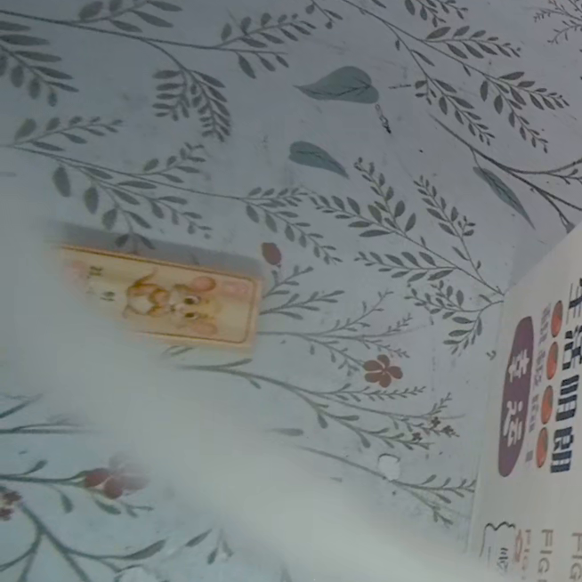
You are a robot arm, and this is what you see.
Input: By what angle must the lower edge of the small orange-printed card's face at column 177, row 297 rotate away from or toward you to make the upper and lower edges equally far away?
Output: Turn it away from me by 11 degrees
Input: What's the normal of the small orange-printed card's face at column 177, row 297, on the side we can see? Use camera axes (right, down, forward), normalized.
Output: (-0.02, -0.19, -0.98)
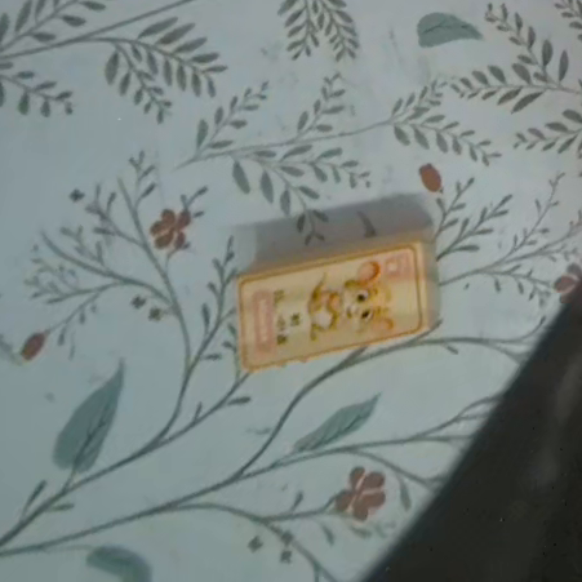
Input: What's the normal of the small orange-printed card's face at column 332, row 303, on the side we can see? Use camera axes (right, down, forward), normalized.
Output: (-0.37, 0.36, -0.85)
